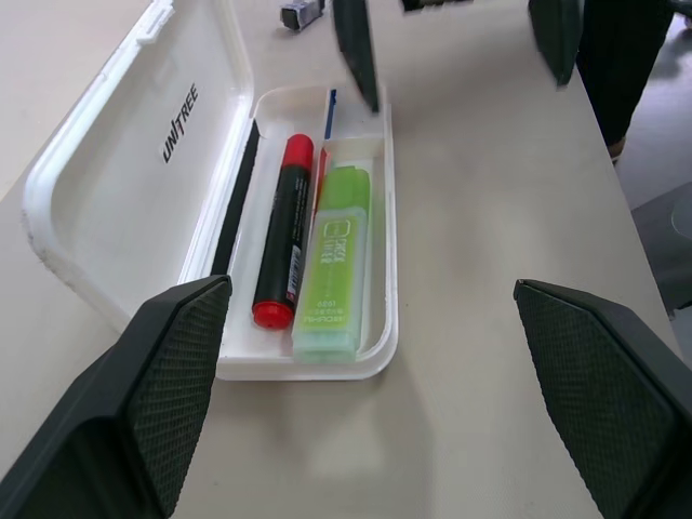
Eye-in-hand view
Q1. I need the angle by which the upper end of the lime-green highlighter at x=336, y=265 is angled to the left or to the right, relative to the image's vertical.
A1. 8° to the right

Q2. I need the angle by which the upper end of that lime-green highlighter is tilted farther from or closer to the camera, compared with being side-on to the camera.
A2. 42° farther from the camera

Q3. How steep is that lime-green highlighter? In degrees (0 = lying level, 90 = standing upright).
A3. 4°

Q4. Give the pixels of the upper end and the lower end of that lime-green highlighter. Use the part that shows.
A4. x=351, y=166 and x=321, y=364

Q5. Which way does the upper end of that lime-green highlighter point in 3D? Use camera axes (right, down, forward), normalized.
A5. (0.10, -0.76, 0.65)

